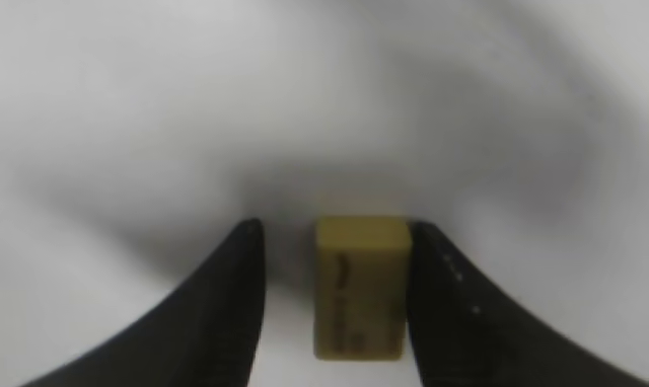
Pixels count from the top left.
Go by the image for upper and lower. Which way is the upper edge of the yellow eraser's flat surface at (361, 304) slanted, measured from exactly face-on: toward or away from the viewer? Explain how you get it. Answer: Normal (right, down, forward): x=0.05, y=0.48, z=-0.87
Result: toward the viewer
